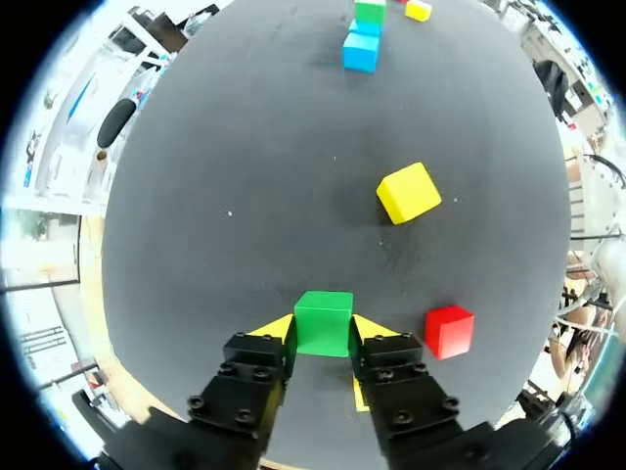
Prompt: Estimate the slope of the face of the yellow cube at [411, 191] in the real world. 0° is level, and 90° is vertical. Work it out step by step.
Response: Normal (right, down, forward): [-0.14, -0.01, -0.99]
Up: [-0.14, -0.03, -0.99]
Result: 1 degree

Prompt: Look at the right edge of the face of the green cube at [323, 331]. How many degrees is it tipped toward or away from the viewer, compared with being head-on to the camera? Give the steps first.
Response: Normal (right, down, forward): [-0.16, 0.01, -0.99]
Result: toward the viewer by 7 degrees

